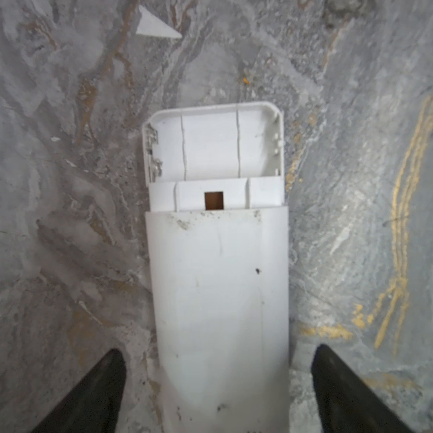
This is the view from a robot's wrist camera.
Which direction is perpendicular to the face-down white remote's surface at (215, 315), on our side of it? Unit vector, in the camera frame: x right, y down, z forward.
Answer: [-0.10, 0.12, -0.99]
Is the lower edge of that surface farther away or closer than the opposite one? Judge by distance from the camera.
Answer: farther away
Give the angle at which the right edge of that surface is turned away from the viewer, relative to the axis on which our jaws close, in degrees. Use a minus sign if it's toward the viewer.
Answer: -6
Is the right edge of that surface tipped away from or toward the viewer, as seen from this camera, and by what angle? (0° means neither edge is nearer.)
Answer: 6° toward the viewer
